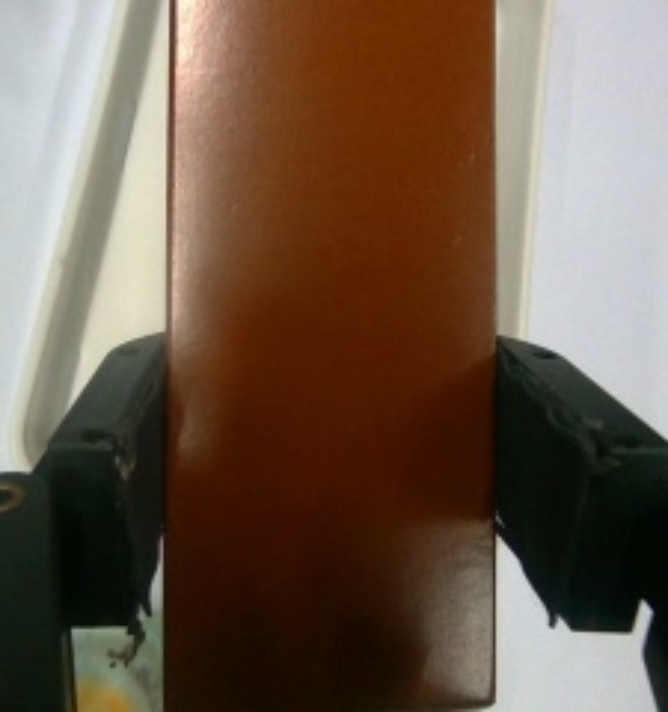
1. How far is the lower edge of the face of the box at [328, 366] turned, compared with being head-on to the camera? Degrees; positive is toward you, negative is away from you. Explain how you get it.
Normal (right, down, forward): [0.16, -0.03, -0.99]
Result: 1
